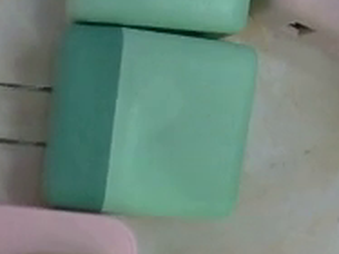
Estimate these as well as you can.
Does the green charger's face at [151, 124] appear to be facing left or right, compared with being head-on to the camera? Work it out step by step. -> Normal (right, down, forward): [0.25, 0.00, -0.97]
Result: Right
